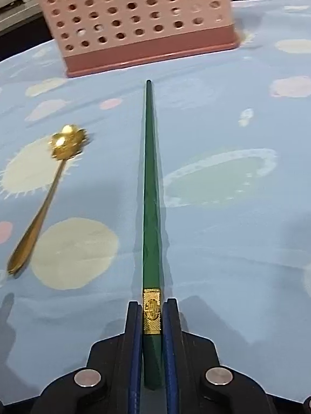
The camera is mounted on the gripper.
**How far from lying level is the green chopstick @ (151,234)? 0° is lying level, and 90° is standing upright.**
3°

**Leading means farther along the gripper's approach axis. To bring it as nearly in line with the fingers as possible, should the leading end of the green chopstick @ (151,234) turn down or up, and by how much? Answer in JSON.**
{"turn": "down", "degrees": 33}

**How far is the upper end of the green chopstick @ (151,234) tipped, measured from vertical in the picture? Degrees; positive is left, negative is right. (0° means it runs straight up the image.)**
1

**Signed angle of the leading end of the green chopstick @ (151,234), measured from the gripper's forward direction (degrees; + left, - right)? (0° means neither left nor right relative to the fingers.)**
1

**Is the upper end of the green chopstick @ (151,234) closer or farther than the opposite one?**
farther

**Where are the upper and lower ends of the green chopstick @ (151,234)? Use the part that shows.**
(149,80) and (153,388)

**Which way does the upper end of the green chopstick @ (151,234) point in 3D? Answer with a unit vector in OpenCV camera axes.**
[-0.02, -0.69, 0.72]

